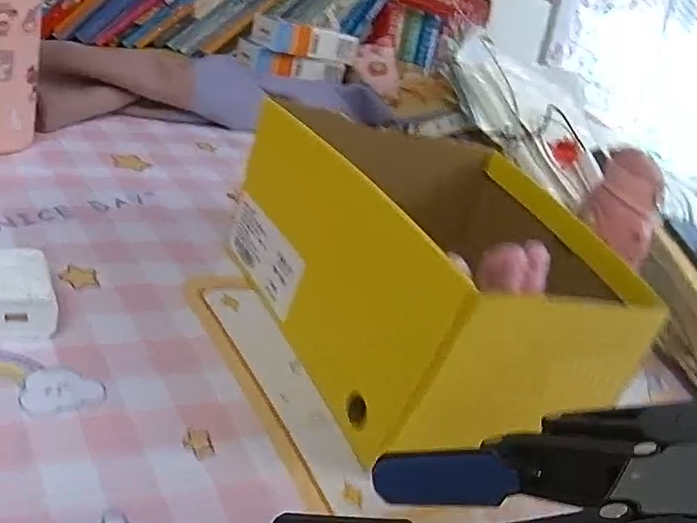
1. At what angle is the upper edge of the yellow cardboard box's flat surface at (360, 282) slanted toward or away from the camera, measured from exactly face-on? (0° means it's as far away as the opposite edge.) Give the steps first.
Normal (right, down, forward): (-0.79, -0.04, -0.62)
Result: away from the camera by 3 deg
